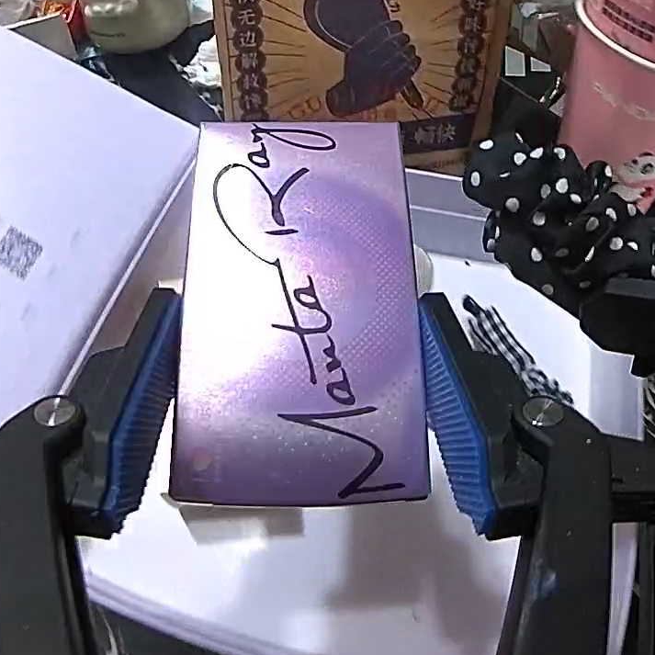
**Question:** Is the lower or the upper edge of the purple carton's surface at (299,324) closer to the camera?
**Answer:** The lower edge

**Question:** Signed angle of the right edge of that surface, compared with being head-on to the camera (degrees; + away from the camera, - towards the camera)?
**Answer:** 2

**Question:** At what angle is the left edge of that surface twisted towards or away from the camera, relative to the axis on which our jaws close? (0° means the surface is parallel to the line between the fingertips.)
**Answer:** 1 deg towards the camera

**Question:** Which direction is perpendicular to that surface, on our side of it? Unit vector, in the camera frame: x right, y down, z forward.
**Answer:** (0.08, -0.28, -0.96)

